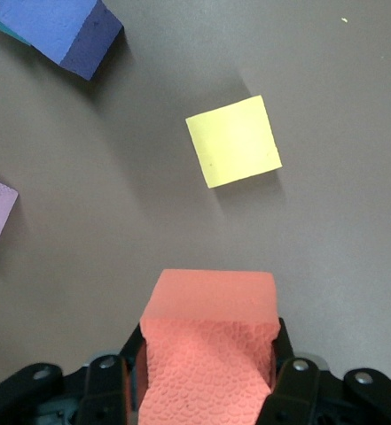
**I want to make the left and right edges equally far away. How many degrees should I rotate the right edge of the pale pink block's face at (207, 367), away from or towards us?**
Turn it 5 deg away from us

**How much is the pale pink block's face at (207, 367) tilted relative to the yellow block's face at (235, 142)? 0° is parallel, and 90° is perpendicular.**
4 deg

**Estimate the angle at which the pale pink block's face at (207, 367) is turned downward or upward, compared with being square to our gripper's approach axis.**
3 deg downward

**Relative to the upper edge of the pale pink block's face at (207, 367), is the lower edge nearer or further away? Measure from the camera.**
Further away

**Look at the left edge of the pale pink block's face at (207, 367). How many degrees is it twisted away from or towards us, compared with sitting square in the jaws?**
1 deg away from us

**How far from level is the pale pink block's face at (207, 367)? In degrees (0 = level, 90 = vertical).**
3 deg

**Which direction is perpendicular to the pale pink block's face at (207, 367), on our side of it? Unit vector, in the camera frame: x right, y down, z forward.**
(-0.12, 0.12, -0.98)

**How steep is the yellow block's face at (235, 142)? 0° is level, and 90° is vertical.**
1 deg

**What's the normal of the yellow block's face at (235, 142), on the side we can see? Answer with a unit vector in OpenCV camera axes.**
(-0.13, 0.18, -0.97)

